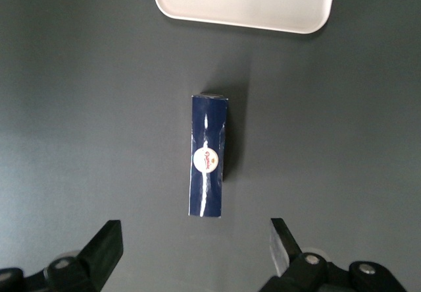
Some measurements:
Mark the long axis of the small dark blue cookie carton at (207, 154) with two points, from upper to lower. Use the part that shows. (211, 94) and (204, 216)
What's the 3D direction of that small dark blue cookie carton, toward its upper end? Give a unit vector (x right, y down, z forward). [0.06, -0.96, -0.28]
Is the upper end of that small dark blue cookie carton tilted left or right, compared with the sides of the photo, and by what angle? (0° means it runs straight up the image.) right by 3 degrees
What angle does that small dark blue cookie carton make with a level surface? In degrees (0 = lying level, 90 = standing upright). 3 degrees
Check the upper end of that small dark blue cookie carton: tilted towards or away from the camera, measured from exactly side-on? towards the camera
